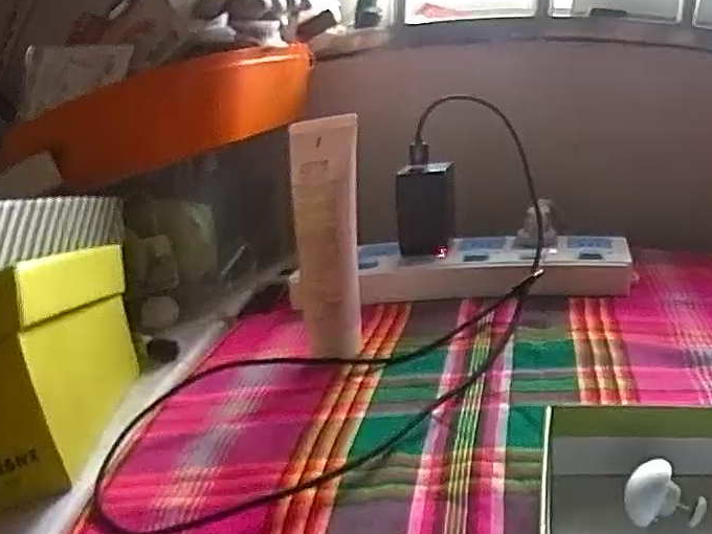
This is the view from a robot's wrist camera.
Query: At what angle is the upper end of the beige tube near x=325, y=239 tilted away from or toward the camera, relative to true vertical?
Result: 6 degrees away
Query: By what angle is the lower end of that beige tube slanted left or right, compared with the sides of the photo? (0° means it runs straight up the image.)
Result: 4 degrees right
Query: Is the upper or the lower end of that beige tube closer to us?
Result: upper
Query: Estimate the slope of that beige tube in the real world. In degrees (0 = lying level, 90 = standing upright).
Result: 84 degrees
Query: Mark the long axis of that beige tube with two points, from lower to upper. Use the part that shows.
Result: x=339, y=360 and x=320, y=118
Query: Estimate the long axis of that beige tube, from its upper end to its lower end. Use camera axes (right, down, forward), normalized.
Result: (0.13, 0.97, 0.19)
